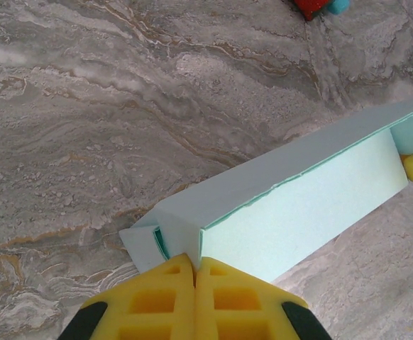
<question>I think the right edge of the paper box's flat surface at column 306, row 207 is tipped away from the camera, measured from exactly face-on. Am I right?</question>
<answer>yes</answer>
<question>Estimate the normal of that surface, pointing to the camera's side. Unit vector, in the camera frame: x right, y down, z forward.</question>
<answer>x=0.46, y=-0.03, z=-0.89</answer>
